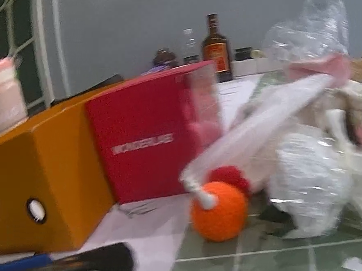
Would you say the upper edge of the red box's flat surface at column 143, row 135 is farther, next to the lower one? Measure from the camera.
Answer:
no
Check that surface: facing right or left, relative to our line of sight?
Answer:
left
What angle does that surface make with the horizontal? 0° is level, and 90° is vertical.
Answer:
90 degrees
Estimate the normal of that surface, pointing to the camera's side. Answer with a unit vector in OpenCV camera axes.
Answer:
[-0.28, 0.33, -0.90]
